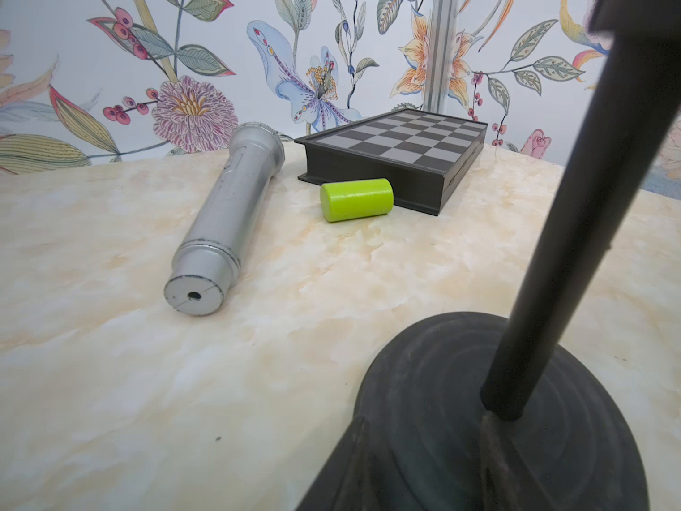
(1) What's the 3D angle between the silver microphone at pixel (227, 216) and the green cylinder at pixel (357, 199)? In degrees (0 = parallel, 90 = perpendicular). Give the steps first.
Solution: Ends: upper (265, 124); lower (187, 313)
Axis, lower to upper (right, down, forward): [-0.05, -0.60, 0.80]
Other ends: right (393, 195); left (320, 203)
Other axis, left to right: [0.96, -0.19, 0.22]
Result: 76°
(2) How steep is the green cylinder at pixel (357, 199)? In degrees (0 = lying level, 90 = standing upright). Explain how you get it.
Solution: Ends: right (393, 195); left (320, 203)
Axis, left to right (right, down, forward): [0.96, -0.19, 0.22]
Up: [-0.03, -0.84, -0.54]
Result: 0°
